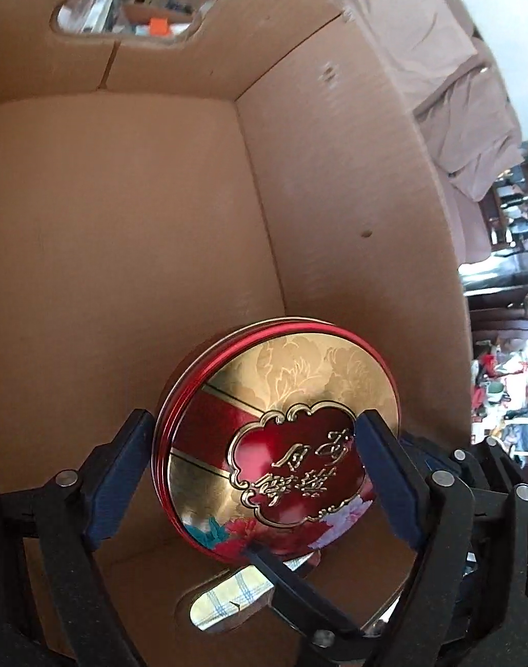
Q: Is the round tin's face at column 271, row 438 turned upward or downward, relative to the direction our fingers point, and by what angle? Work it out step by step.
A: Normal (right, down, forward): [0.36, 0.04, -0.93]
Fingers: [-0.04, -0.27, 0.96]
Result: 14 degrees up
